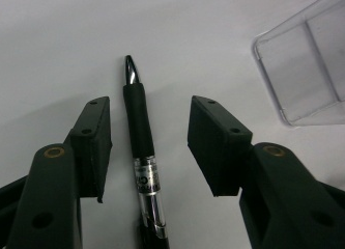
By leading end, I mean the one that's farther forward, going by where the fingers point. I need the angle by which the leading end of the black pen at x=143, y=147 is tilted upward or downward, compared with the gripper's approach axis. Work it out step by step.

Ends: upper x=129, y=55; lower x=158, y=248
Axis, lower to upper (right, down, forward): x=-0.16, y=-0.99, z=0.02
Fingers: x=-0.16, y=-0.32, z=0.94
Result: up by 69 degrees

